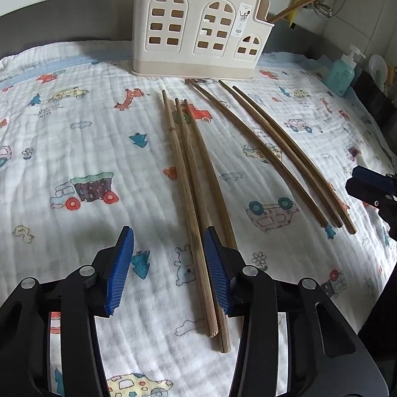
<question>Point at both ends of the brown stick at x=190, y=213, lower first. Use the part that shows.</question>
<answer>x=213, y=336 and x=163, y=90</answer>
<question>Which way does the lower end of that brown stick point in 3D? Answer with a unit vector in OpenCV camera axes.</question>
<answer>[0.21, 0.89, -0.40]</answer>
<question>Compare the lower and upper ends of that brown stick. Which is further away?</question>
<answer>upper</answer>
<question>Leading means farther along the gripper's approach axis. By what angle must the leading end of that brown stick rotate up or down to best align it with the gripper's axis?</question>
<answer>turn it down by 44 degrees</answer>
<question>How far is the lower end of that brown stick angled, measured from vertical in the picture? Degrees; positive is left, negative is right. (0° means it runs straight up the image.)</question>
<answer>-12</answer>
